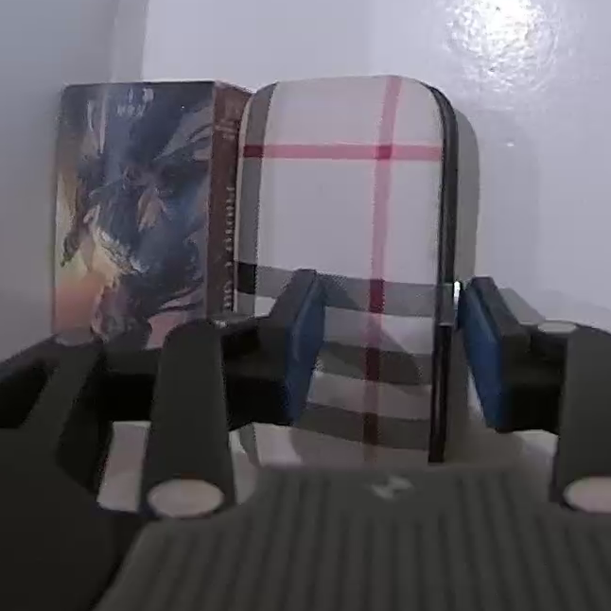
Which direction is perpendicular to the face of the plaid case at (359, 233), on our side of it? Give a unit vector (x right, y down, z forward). [-0.40, 0.07, -0.91]
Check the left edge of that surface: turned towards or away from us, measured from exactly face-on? away
